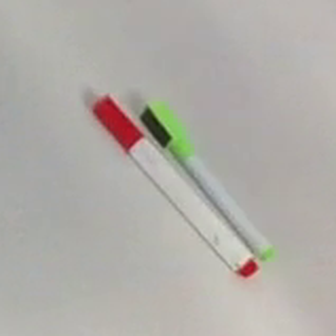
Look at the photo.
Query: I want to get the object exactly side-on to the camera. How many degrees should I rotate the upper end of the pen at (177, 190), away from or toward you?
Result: Turn it toward me by 10°
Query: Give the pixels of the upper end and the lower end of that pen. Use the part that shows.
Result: (96, 100) and (253, 274)
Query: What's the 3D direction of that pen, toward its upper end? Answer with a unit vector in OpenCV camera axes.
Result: [-0.65, -0.73, 0.20]
